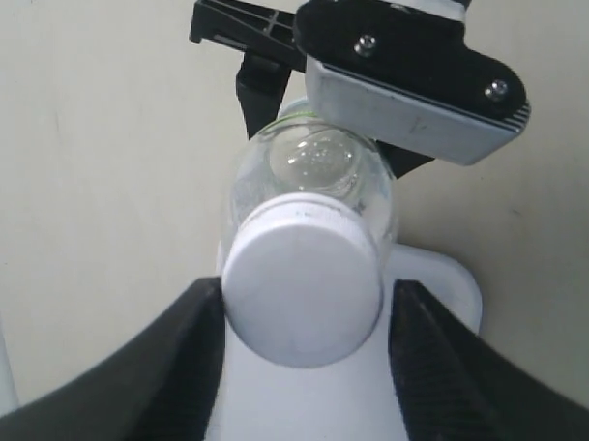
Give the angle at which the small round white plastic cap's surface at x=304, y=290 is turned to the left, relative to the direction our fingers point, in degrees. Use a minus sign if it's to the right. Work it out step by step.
Normal (right, down, forward): (-0.14, 0.25, -0.96)
Fingers: (0.03, -0.41, 0.91)
Result: 7
